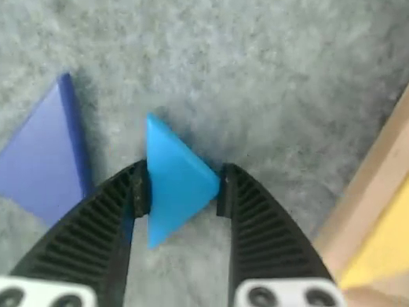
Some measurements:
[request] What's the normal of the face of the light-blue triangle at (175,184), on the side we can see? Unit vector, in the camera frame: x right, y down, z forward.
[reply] x=-0.09, y=0.42, z=-0.90
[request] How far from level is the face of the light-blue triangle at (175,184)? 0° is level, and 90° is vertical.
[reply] 7 degrees
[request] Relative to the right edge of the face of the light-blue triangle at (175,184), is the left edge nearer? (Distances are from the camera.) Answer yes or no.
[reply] no
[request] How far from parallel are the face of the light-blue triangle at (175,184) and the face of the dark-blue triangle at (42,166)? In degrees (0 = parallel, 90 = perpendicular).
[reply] 4 degrees
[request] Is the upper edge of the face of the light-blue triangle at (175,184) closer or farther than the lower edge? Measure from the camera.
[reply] closer
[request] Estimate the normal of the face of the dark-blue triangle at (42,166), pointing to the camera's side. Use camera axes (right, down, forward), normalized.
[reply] x=-0.02, y=0.42, z=-0.91
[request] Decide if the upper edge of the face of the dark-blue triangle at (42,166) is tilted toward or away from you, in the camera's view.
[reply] toward
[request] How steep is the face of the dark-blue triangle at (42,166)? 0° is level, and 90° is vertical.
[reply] 3 degrees
